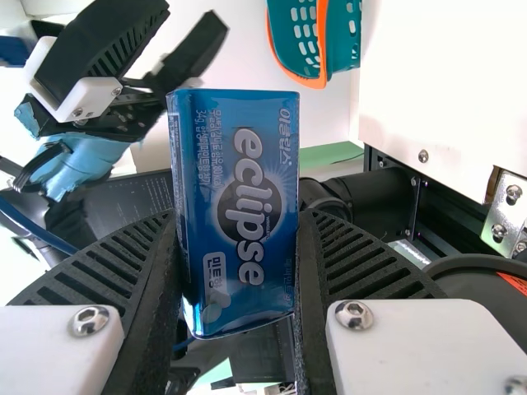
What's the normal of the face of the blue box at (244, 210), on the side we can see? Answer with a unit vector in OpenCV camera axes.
x=0.34, y=0.16, z=-0.93
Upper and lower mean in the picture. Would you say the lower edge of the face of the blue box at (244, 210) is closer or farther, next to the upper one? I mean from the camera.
Farther
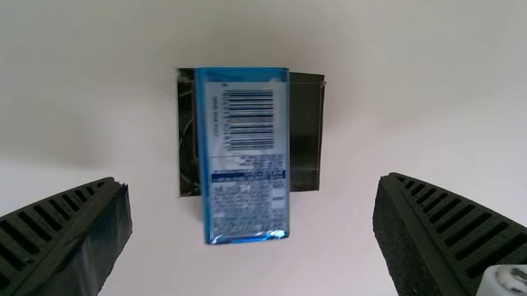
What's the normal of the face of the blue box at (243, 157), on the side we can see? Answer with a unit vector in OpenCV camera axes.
x=0.14, y=0.16, z=-0.98
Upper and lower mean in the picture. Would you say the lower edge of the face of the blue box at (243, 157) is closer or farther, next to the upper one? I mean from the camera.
Farther
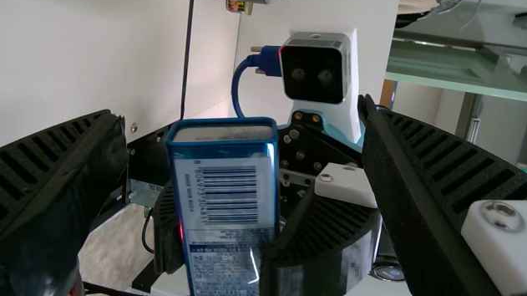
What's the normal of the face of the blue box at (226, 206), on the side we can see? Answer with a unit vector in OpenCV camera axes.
x=0.00, y=0.48, z=-0.88
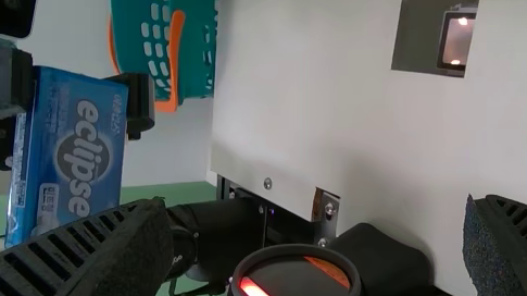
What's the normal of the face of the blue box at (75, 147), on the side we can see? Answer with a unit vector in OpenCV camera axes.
x=0.69, y=-0.02, z=-0.73
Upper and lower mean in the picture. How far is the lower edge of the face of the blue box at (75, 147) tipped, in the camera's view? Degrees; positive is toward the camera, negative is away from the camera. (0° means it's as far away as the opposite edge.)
2
